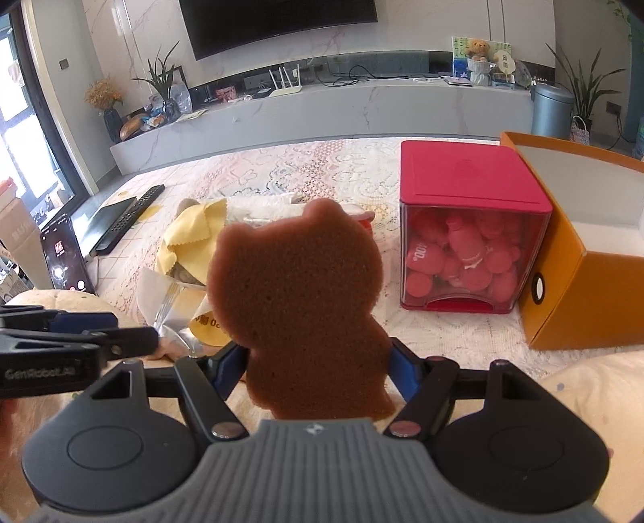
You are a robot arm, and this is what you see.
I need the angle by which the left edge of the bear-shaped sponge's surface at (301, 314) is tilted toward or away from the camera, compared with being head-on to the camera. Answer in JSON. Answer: {"direction": "toward", "degrees": 3}
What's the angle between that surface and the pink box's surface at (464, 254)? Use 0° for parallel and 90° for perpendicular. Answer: 34°
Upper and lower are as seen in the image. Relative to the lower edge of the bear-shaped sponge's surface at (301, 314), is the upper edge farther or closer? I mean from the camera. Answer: closer
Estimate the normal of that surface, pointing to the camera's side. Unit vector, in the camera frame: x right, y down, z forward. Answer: x=0.12, y=0.19, z=-0.97
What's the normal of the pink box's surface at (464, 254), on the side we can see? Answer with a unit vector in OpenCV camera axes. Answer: x=-0.22, y=0.61, z=-0.76
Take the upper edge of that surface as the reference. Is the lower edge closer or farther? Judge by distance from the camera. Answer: farther
